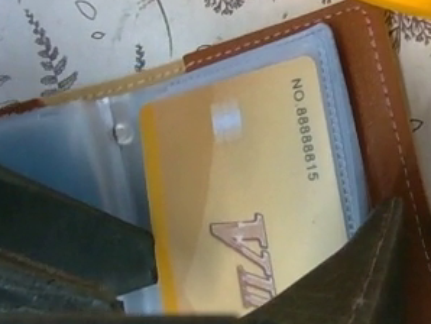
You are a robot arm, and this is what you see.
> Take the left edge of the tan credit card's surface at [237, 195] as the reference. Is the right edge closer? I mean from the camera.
yep
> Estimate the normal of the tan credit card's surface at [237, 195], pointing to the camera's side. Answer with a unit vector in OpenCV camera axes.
(-0.55, -0.01, -0.83)
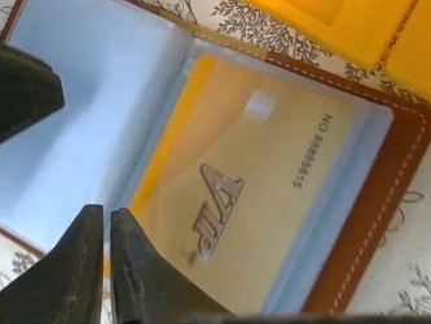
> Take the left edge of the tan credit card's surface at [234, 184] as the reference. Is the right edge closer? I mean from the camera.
yep
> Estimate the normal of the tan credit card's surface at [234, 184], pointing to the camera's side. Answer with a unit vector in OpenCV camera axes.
(-0.22, -0.12, -0.97)
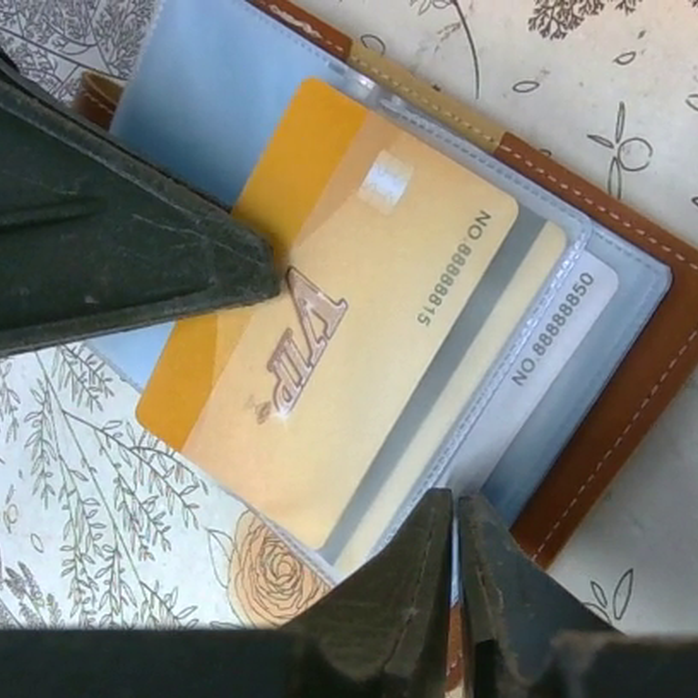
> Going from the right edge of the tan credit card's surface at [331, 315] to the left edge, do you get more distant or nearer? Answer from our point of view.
more distant
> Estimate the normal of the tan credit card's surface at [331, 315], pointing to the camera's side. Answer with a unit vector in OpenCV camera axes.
(-0.44, 0.00, -0.90)
